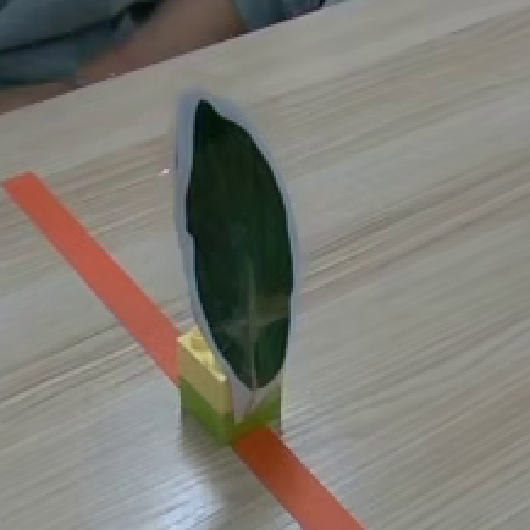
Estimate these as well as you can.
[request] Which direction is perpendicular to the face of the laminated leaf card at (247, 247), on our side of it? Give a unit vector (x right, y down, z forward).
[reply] x=0.52, y=0.45, z=-0.73
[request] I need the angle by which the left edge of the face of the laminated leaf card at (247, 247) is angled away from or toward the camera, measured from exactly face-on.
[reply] Toward by 34 degrees.
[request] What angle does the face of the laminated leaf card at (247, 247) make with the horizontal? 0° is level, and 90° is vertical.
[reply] 84 degrees.
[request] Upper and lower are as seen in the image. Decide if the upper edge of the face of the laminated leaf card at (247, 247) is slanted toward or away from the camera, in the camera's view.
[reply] Toward.
